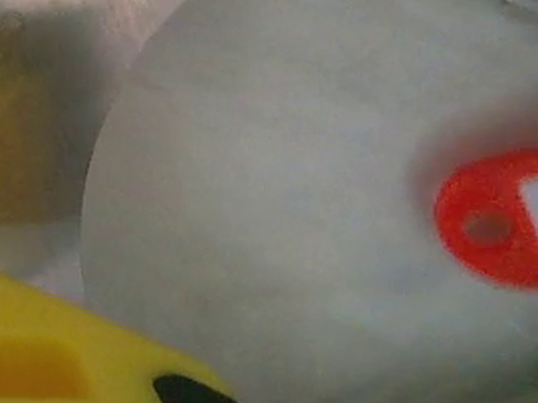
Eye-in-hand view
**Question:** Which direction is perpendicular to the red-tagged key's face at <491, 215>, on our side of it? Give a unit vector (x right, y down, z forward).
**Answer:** (0.07, 0.44, -0.89)

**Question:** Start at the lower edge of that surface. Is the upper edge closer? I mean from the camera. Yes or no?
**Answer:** yes

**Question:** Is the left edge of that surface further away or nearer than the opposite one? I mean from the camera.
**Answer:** nearer

